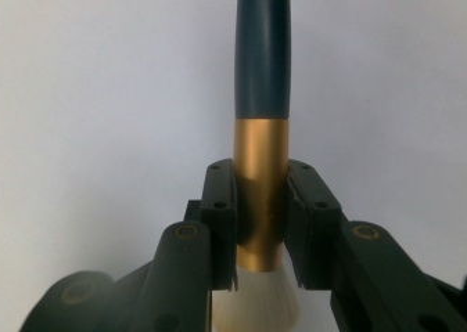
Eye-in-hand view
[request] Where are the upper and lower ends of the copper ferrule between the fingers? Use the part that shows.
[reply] (x=260, y=119) and (x=261, y=271)
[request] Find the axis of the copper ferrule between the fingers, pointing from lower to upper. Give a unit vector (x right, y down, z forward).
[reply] [-0.03, -0.97, -0.24]
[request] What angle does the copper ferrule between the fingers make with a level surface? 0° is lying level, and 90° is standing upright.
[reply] 19°
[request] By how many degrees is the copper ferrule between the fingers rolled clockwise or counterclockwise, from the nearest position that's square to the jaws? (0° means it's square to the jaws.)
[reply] 2° counterclockwise
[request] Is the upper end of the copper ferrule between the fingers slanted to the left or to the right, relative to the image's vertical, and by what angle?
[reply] 0°
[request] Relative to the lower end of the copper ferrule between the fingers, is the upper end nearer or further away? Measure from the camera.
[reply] Nearer
